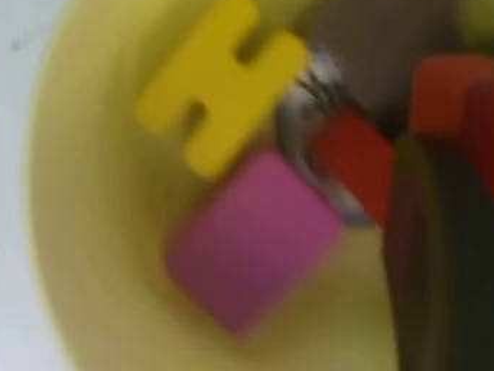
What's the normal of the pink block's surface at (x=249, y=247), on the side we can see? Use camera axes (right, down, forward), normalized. [0.05, 0.13, -0.99]
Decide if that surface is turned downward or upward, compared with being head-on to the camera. Down.
